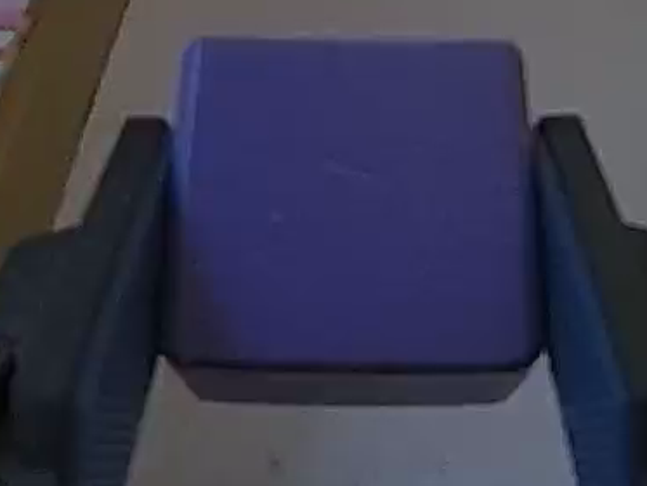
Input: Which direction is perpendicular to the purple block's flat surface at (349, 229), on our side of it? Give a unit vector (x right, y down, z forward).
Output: x=-0.02, y=-0.31, z=-0.95
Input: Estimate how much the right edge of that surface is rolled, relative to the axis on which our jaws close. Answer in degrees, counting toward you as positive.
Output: 1
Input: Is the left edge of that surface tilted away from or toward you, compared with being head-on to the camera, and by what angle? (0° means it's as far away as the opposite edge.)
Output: 0 deg
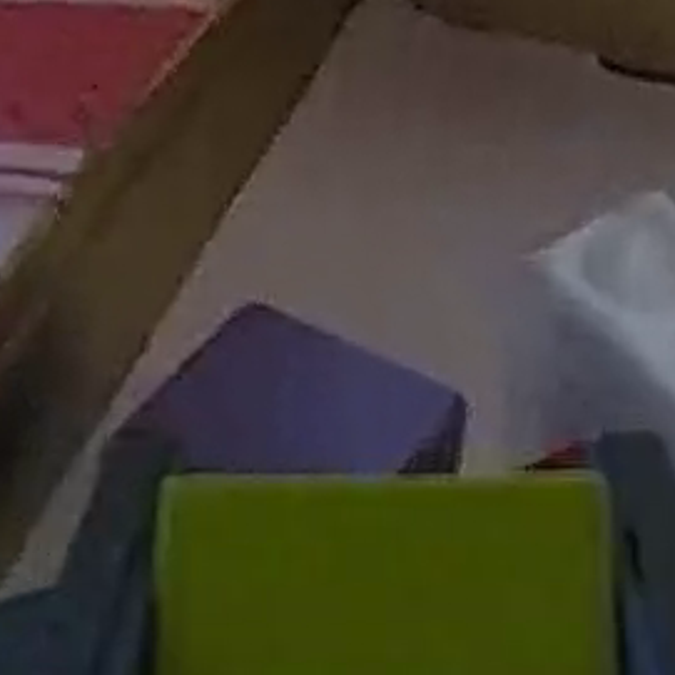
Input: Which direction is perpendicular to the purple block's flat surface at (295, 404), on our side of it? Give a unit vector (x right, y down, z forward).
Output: x=0.00, y=-0.73, z=-0.68
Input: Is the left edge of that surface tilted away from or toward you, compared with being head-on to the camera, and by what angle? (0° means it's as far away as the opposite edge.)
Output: 2 deg away from me
